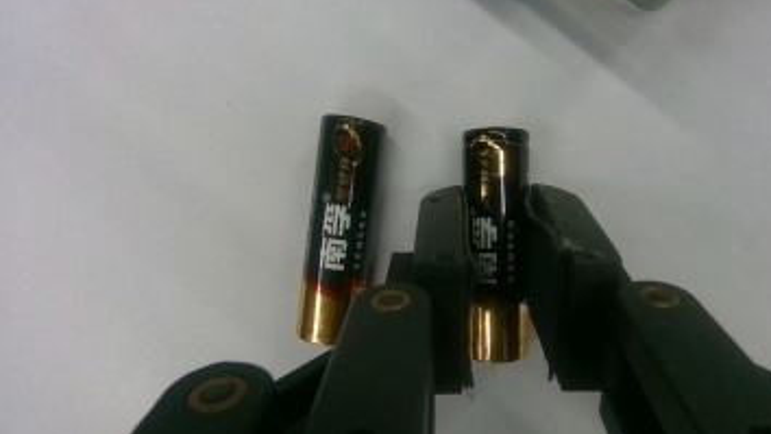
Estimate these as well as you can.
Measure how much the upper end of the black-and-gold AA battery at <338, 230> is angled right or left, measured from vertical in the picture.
Right by 9°.

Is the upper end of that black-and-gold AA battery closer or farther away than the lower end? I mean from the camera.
Closer.

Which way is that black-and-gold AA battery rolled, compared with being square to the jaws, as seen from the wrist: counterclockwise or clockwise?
Clockwise.

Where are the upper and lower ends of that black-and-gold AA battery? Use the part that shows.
<356, 117> and <321, 343>

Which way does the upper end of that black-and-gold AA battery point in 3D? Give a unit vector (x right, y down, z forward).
[0.16, -0.98, -0.10]

